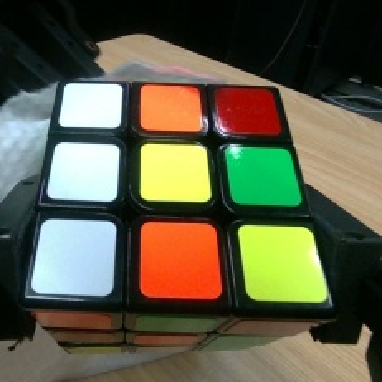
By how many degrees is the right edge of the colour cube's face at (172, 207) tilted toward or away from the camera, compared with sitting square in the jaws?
1 degree toward the camera

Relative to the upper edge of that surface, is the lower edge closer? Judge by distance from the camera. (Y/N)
Y

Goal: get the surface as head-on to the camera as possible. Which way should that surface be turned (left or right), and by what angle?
turn it 7 degrees left

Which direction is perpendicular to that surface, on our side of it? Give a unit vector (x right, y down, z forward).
x=0.15, y=-0.46, z=-0.87

